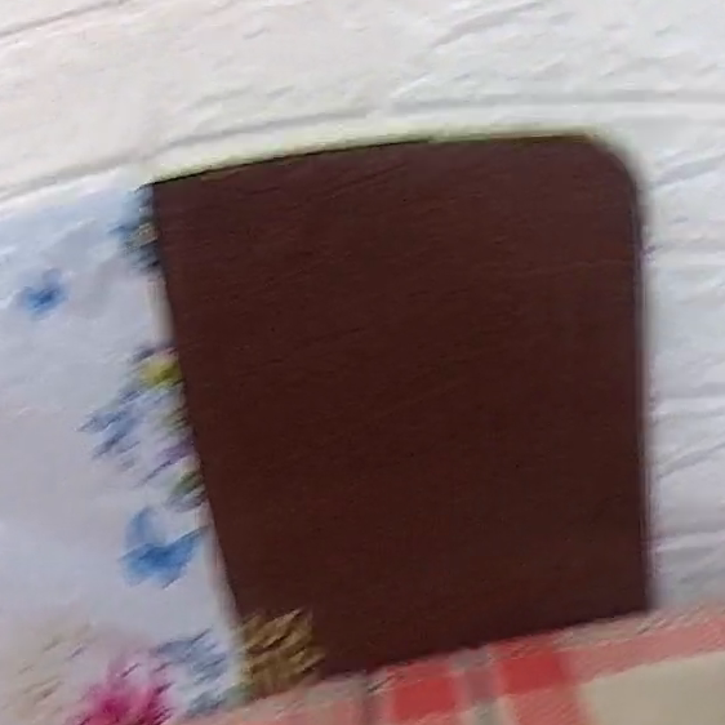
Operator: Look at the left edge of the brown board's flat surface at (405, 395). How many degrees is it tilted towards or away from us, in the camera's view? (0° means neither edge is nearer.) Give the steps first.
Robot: Normal (right, down, forward): [0.05, 0.14, -0.99]
Result: towards by 6 degrees
